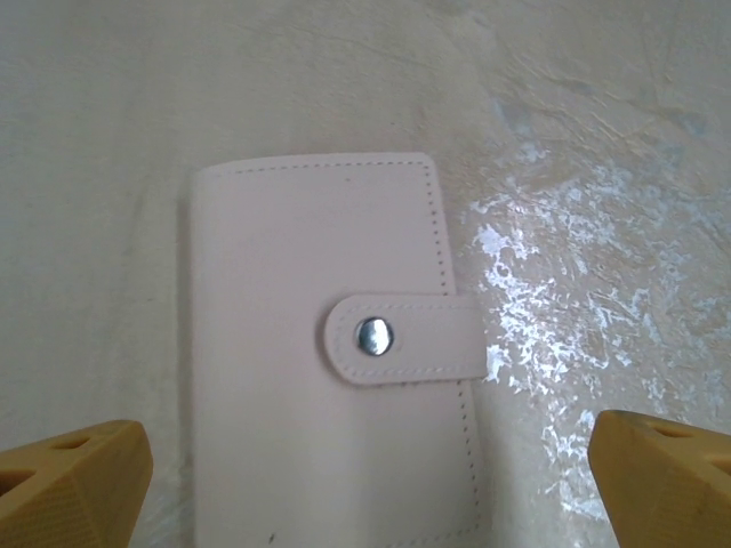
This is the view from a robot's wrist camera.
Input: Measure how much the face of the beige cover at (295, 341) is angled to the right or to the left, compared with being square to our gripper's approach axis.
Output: To the right by 2 deg
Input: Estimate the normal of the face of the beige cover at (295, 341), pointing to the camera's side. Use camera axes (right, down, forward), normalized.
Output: (0.03, -0.16, -0.99)
